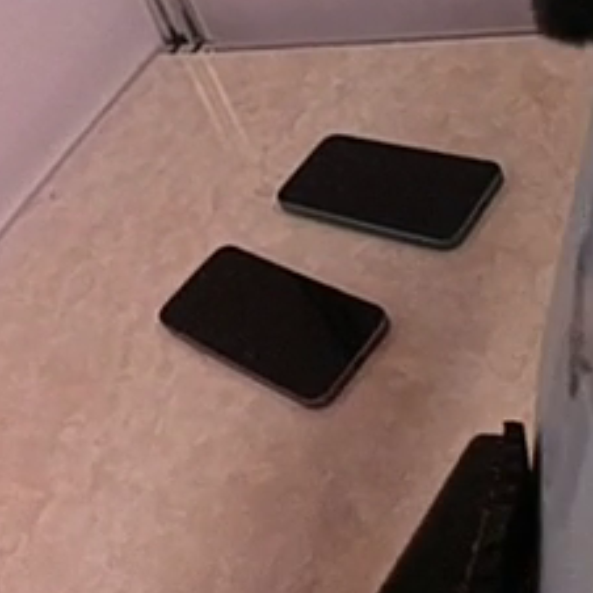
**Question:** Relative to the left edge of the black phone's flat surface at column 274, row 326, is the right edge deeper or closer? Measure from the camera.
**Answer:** Closer.

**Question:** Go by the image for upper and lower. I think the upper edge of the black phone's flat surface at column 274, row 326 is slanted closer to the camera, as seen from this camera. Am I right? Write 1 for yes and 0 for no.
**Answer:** 0

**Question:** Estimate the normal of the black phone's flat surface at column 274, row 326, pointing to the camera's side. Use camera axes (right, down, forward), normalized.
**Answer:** (-0.39, -0.65, -0.65)

